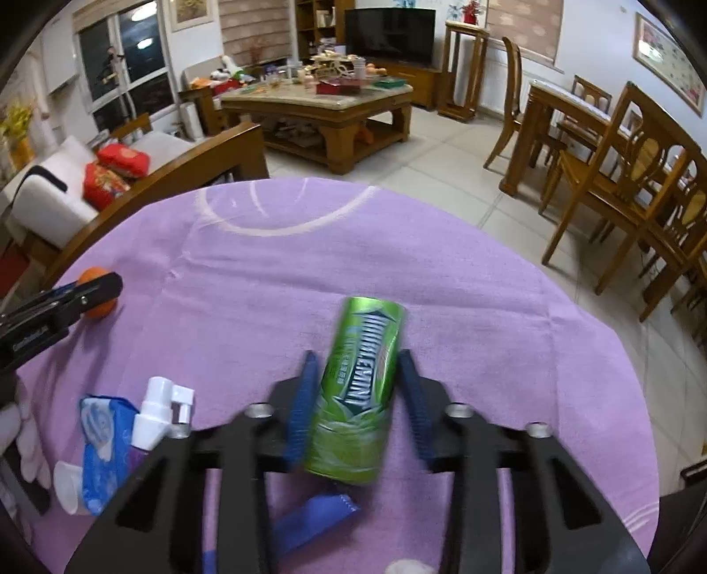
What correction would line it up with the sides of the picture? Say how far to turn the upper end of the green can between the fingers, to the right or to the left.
turn it 10 degrees left
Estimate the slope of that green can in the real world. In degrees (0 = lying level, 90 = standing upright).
5 degrees
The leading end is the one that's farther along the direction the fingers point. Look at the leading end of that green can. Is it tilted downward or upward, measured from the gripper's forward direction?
up
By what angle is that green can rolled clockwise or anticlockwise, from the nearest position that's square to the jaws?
13 degrees clockwise
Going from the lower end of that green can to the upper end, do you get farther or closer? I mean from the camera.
farther
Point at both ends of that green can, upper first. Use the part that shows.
(373, 298) and (339, 483)
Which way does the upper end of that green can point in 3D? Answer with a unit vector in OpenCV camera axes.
x=0.18, y=-0.86, z=0.48
